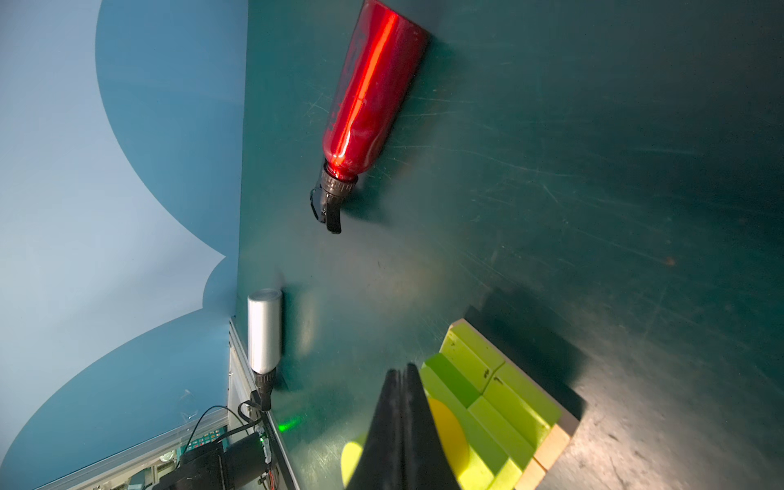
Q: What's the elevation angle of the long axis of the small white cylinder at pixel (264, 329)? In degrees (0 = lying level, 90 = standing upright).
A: 0 degrees
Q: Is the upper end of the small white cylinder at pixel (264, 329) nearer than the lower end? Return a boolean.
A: True
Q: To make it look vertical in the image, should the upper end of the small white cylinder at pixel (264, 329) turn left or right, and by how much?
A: Turn it 1 degree left
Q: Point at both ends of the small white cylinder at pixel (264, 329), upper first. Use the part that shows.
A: (265, 289) and (264, 374)
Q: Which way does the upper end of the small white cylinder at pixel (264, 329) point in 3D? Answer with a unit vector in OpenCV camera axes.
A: x=0.11, y=-0.96, z=-0.27
